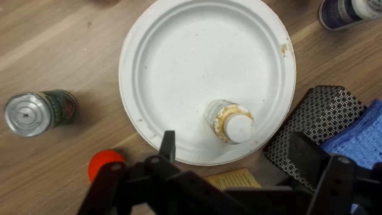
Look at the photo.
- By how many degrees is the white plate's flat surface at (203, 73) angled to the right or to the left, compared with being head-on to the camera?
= 6° right
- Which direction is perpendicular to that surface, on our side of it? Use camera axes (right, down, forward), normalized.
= x=0.06, y=0.14, z=-0.99
